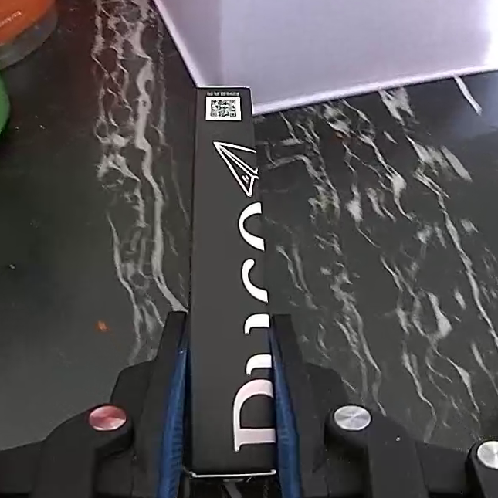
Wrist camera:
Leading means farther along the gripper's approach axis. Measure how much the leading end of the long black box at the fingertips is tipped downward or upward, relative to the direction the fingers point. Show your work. Ends: upper (224, 88); lower (230, 476)
Axis, lower to upper (right, down, forward): [-0.04, -0.87, 0.50]
Fingers: [-0.06, -0.35, 0.93]
Result: Upward by 39°.
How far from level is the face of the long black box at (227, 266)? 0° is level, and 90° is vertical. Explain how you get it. Normal (right, down, forward): [0.05, -0.51, -0.86]
Up: [0.06, -0.51, -0.86]
Result: 1°.
